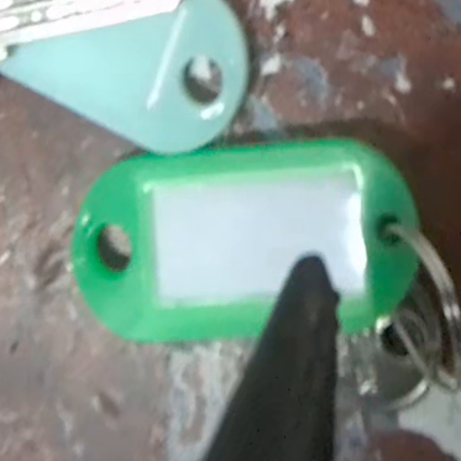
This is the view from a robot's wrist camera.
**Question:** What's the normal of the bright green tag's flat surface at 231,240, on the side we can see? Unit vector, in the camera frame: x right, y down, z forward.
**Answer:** x=-0.38, y=0.29, z=-0.88

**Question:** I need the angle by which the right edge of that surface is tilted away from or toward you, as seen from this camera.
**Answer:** 24° toward

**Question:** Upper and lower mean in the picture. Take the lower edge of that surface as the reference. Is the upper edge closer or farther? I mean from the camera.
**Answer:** Closer

